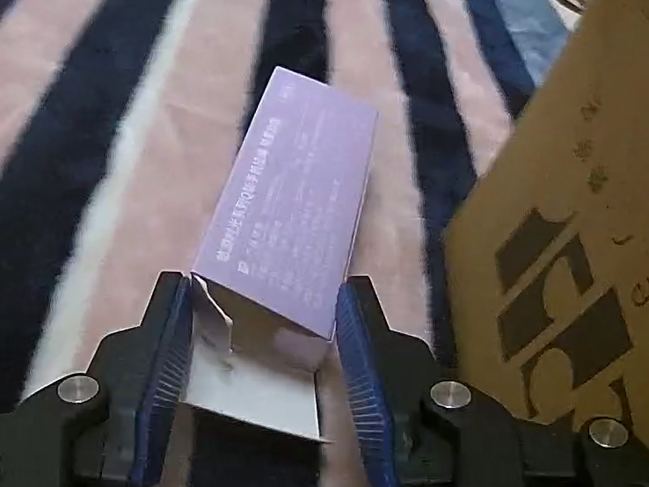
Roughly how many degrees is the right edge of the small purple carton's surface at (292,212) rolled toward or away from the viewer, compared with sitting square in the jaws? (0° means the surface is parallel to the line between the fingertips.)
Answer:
away from the viewer by 18°
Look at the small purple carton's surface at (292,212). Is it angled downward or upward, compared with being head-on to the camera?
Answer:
upward
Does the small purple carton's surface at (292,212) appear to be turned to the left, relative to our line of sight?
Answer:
no
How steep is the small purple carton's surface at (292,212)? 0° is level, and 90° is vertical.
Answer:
4°
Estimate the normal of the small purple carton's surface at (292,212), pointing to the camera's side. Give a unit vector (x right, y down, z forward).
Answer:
(0.40, -0.52, -0.76)
